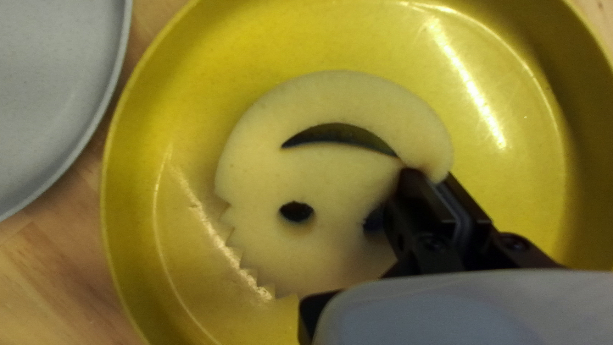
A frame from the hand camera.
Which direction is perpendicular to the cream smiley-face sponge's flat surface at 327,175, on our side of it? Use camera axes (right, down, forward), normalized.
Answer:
x=0.00, y=0.37, z=-0.93
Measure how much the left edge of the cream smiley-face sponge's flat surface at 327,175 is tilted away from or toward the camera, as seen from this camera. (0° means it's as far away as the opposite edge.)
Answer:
toward by 3 degrees
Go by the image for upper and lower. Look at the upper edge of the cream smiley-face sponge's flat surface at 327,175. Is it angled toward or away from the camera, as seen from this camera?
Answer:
toward
